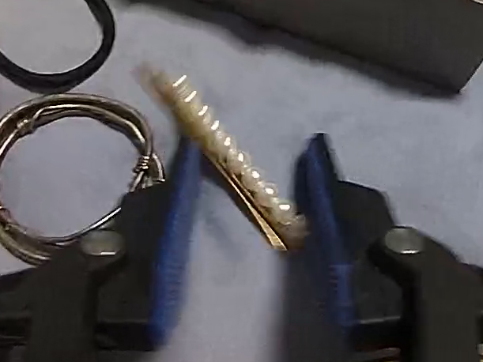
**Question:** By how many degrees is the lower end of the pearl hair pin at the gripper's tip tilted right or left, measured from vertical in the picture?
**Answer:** right by 39 degrees

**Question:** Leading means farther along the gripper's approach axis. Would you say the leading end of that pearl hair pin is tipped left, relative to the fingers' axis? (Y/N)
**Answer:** Y

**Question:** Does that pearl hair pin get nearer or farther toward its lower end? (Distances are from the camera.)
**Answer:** nearer

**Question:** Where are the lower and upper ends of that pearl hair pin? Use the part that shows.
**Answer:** (x=299, y=244) and (x=154, y=63)

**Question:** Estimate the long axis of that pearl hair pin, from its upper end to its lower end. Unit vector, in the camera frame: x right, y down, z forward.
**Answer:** [0.60, 0.75, -0.27]

